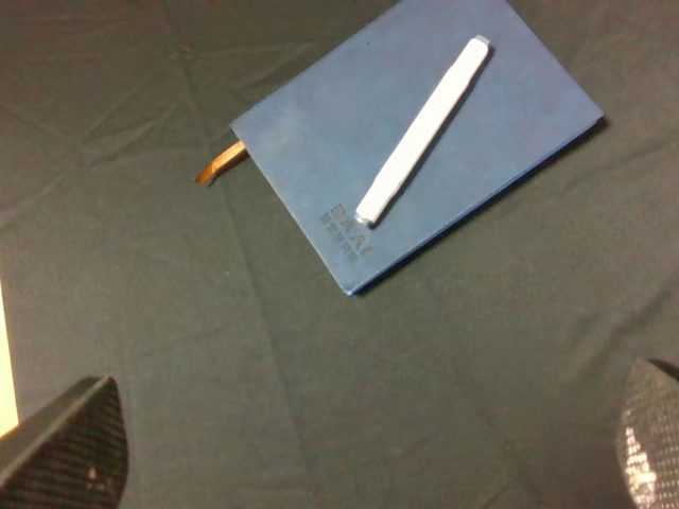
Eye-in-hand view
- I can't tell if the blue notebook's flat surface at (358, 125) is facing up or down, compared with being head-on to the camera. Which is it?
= up
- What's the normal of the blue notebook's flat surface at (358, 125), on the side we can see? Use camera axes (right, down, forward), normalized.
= x=-0.15, y=-0.19, z=-0.97
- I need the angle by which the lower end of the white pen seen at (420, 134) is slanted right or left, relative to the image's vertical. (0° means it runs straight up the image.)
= left by 34 degrees
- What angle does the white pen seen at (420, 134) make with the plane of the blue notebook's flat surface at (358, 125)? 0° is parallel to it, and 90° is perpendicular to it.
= 0 degrees
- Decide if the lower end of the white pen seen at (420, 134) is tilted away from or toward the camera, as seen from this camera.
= toward the camera
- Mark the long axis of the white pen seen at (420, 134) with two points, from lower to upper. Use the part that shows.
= (361, 223) and (485, 38)
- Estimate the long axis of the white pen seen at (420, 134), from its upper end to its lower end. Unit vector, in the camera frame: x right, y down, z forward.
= x=-0.55, y=0.83, z=-0.08
